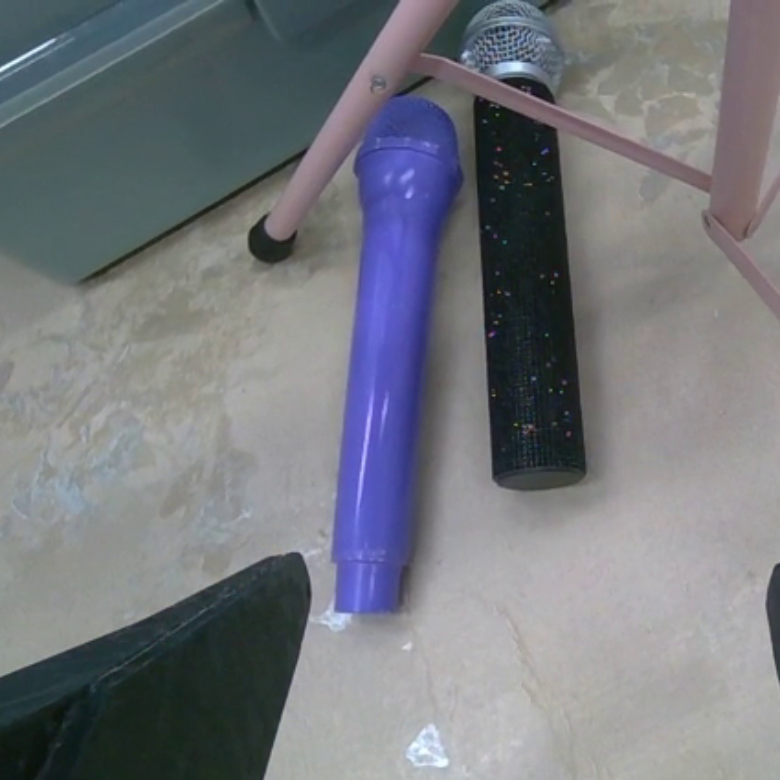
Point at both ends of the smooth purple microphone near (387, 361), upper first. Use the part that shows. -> (411, 95) and (366, 614)
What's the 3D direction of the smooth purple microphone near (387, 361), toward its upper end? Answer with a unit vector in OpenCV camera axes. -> [0.09, -0.96, 0.26]
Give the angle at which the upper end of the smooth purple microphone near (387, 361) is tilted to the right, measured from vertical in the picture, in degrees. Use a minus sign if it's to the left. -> 5
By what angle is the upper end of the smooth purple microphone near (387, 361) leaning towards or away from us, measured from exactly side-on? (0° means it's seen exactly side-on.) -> away by 19°
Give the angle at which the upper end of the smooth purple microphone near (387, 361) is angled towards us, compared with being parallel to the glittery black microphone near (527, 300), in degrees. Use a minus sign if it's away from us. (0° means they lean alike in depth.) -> 5
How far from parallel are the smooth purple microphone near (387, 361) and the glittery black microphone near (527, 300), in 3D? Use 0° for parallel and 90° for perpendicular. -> 8°
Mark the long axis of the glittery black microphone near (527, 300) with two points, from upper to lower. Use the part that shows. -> (512, 96) and (542, 489)
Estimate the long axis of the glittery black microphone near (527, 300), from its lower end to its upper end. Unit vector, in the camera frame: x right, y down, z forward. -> [-0.01, -0.94, 0.35]
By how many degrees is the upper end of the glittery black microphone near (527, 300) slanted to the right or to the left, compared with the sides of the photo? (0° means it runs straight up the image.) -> left by 4°
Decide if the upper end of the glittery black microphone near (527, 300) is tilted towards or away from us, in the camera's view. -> away
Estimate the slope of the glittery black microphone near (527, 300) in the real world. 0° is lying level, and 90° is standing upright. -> 1°
